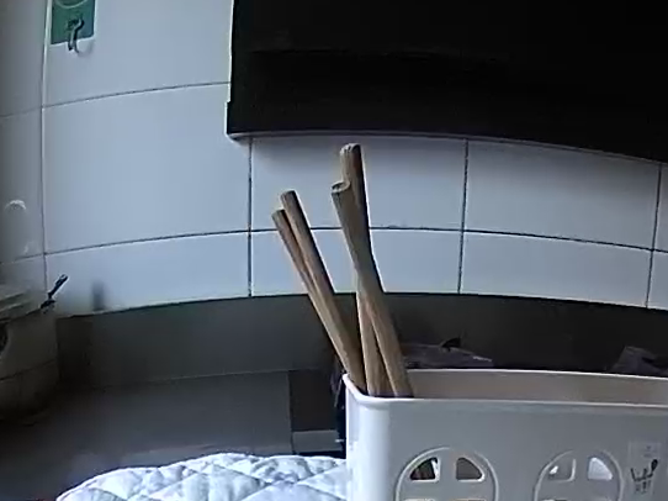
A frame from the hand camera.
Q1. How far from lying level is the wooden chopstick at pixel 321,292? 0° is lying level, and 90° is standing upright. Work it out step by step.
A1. Ends: upper 278,194; lower 363,391
Axis, lower to upper (right, down, forward): [-0.38, -0.90, 0.21]
Up: [0.00, -1.00, -0.05]
Result: 63 degrees

